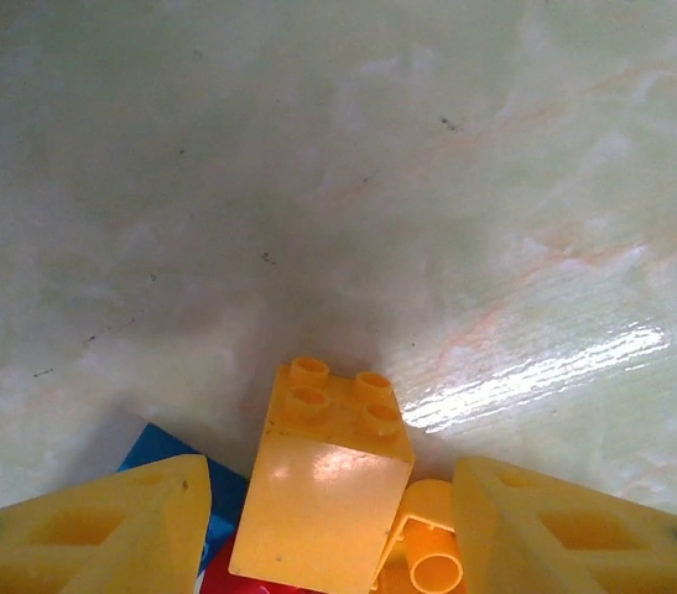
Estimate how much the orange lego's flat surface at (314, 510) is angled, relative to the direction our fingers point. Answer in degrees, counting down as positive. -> -14
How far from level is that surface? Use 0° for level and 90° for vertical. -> 1°
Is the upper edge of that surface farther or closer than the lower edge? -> Closer
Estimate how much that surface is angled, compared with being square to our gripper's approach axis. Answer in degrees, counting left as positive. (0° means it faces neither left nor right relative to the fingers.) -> 0
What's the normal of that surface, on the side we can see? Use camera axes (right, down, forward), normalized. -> [0.02, 0.26, -0.97]
